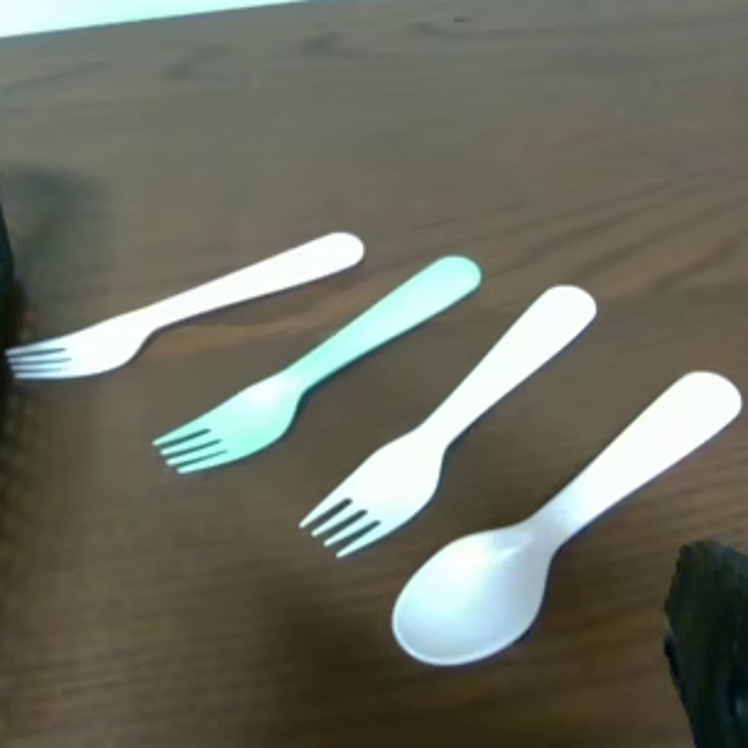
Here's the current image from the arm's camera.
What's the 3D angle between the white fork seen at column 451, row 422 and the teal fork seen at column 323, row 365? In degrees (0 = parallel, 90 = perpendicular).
6°
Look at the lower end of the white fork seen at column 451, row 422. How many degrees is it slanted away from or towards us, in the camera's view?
towards us by 35°
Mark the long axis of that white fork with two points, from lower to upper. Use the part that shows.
column 325, row 553 and column 579, row 289
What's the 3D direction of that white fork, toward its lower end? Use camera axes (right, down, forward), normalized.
x=-0.63, y=0.58, z=-0.52
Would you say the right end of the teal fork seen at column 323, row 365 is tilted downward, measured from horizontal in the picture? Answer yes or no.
no
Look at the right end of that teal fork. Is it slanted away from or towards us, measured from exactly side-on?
away from us
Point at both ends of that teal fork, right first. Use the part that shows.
column 472, row 260 and column 172, row 471
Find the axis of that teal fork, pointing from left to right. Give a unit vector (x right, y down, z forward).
x=0.71, y=-0.52, z=0.48
